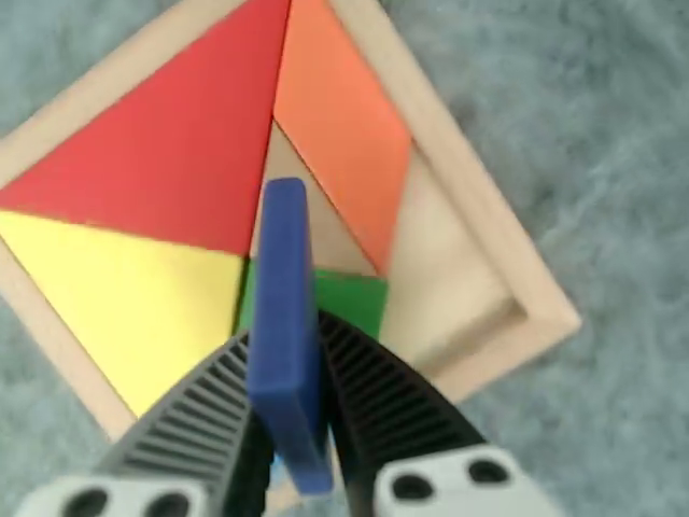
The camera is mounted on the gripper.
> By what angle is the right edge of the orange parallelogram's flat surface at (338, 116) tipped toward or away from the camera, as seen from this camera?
1° toward the camera.
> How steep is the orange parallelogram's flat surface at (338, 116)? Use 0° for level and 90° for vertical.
1°.
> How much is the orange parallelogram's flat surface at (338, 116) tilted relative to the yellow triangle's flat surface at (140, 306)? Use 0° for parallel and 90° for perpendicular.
3°.
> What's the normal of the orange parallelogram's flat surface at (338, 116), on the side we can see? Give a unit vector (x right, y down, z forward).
(0.00, 0.17, -0.98)
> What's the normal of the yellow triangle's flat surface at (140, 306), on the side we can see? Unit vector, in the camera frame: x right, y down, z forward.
(-0.05, 0.20, -0.98)
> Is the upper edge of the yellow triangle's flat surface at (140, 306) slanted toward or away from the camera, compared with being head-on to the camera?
Toward the camera.
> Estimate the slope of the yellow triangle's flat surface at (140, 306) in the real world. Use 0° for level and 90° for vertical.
2°.
